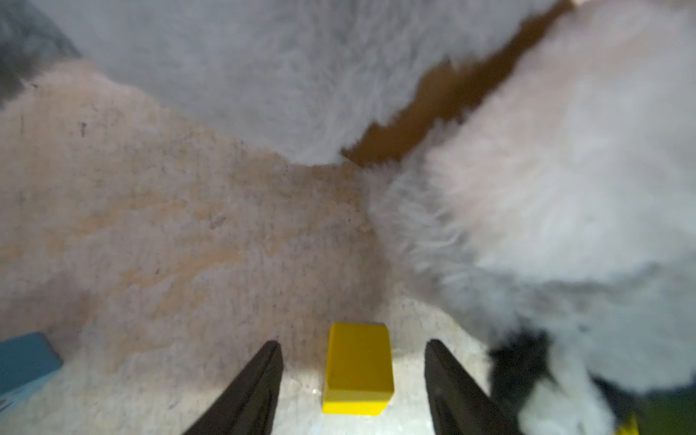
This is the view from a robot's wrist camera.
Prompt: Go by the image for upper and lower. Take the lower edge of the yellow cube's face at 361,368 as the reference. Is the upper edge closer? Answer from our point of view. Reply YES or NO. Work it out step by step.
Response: Normal (right, down, forward): x=0.10, y=-0.79, z=-0.60
Result: NO

